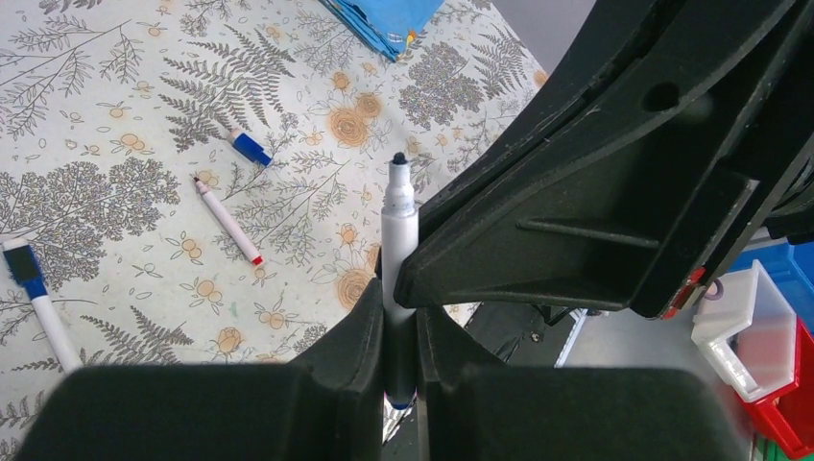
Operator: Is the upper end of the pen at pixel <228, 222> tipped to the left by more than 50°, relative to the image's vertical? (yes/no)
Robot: no
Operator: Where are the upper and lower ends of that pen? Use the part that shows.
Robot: <194, 178> and <260, 264>
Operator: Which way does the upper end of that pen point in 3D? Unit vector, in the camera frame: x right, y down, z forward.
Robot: (-0.60, -0.80, -0.05)
